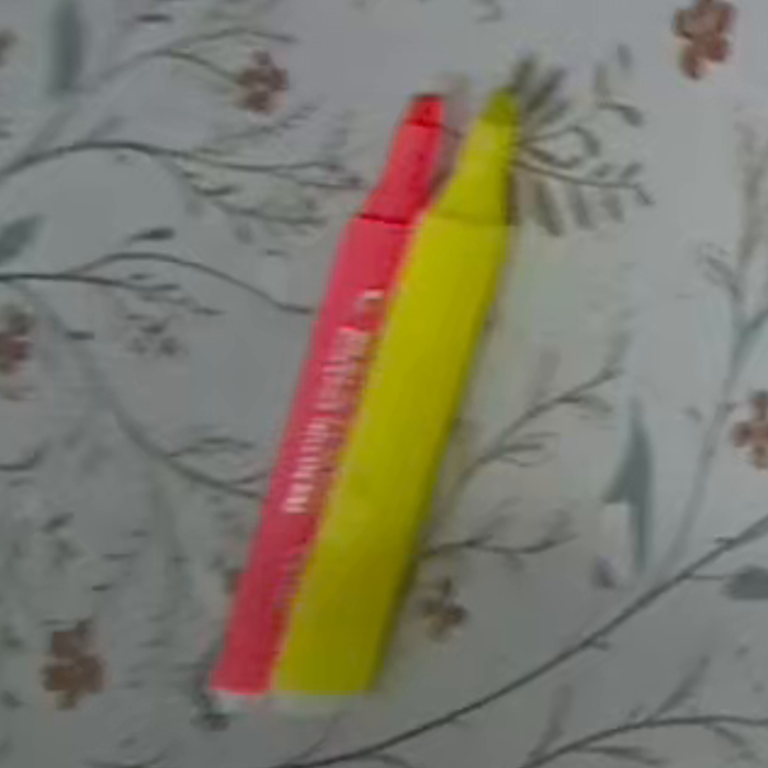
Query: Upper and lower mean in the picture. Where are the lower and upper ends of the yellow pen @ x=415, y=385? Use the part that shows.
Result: x=321, y=701 and x=500, y=97
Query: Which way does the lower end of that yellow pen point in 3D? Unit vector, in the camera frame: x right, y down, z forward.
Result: [-0.18, 0.95, 0.24]
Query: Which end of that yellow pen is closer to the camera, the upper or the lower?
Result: The upper end.
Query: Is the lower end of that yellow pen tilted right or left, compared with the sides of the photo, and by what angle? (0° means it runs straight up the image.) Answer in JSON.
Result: {"direction": "left", "degrees": 17}
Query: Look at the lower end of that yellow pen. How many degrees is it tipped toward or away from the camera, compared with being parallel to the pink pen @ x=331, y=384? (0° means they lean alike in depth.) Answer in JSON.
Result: {"direction": "away", "degrees": 4}
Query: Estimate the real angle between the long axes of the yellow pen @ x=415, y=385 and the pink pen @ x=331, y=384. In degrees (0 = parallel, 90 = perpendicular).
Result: 4°.
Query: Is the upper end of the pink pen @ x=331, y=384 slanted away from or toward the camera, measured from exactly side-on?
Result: Toward.
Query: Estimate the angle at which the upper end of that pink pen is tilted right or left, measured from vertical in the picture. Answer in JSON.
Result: {"direction": "right", "degrees": 18}
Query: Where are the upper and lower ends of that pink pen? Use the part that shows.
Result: x=425, y=95 and x=227, y=701
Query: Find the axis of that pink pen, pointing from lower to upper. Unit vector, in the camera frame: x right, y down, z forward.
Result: [0.21, -0.96, -0.17]
